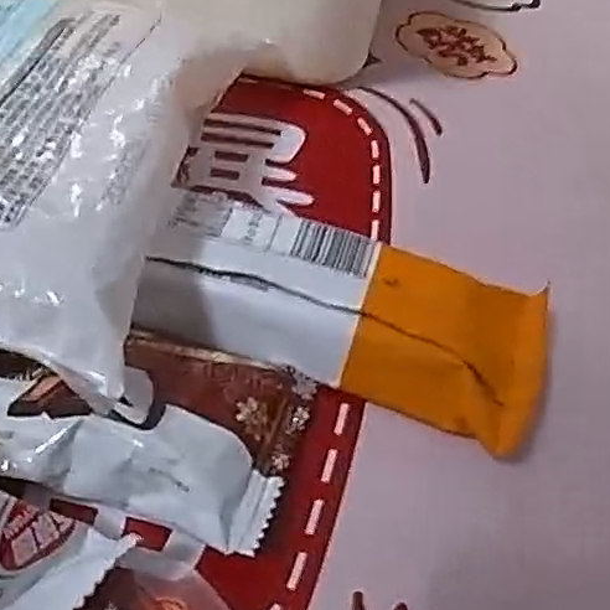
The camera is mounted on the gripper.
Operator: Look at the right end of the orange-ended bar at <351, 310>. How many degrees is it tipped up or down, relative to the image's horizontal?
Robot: 21° down
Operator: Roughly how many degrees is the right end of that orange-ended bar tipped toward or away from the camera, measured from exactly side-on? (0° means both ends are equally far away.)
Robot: 0°
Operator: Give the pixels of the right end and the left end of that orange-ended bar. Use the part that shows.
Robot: <545, 394> and <151, 244>
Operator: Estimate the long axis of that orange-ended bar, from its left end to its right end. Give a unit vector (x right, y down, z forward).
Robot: x=0.94, y=0.33, z=-0.07
